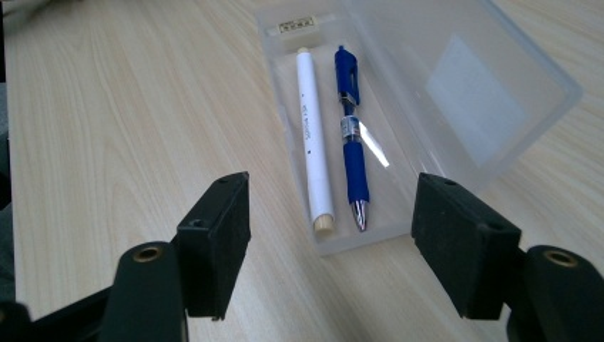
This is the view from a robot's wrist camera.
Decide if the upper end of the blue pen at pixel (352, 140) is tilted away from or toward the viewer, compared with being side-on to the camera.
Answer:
Away from the viewer.
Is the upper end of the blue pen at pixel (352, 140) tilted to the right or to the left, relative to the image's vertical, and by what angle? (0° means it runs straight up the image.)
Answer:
To the left by 5°.
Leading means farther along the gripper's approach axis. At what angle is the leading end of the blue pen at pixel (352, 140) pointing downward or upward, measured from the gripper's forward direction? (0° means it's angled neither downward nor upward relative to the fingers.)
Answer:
Upward by 41°.
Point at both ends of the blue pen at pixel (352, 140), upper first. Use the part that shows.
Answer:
(343, 45) and (361, 231)
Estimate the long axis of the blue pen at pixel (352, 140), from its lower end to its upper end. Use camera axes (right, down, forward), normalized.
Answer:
[0.01, -0.86, 0.51]
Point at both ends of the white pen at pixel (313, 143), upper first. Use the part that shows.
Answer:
(303, 47) and (324, 235)
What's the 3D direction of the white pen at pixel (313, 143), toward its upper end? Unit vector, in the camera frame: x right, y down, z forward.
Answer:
[-0.07, -0.86, 0.50]
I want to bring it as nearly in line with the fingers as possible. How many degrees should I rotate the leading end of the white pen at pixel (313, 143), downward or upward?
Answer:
Turn it downward by 42°.
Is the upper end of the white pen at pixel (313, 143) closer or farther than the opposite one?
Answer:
Farther.
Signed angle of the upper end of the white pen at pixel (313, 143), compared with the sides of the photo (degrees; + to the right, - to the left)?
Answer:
-6
